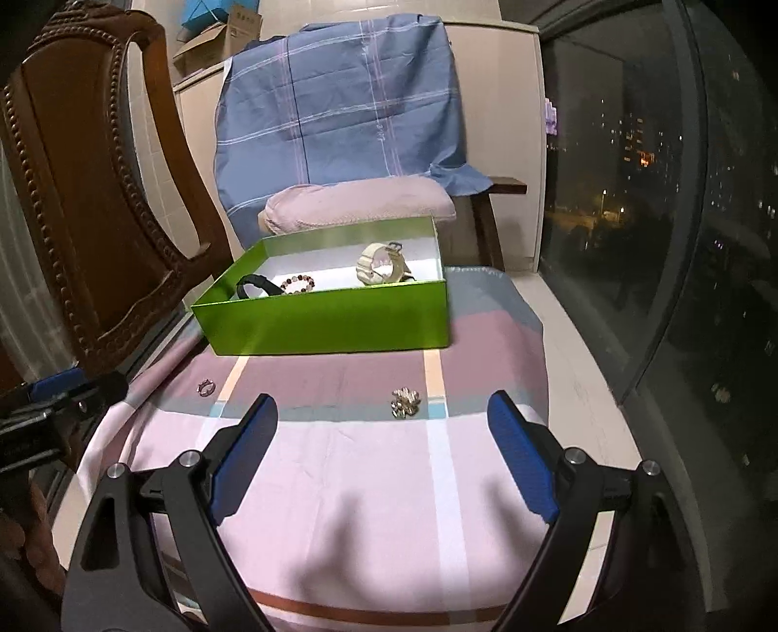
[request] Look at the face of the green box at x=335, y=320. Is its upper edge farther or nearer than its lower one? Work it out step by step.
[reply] Normal (right, down, forward): x=-0.07, y=0.58, z=-0.81
Result: nearer
